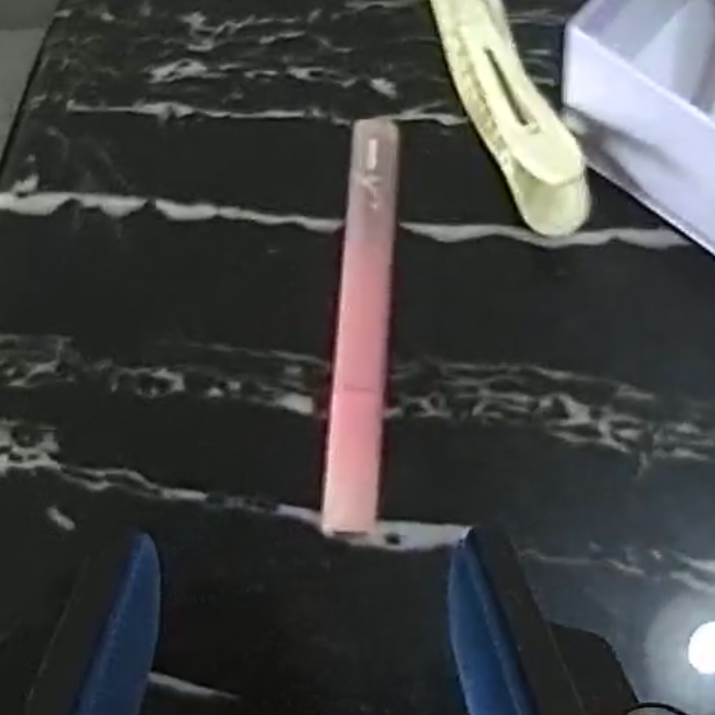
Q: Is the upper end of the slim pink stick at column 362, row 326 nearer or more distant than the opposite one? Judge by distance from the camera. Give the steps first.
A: Ends: upper column 380, row 119; lower column 343, row 533
Axis, lower to upper (right, down, forward): x=0.09, y=-0.96, z=0.27
Result: More distant
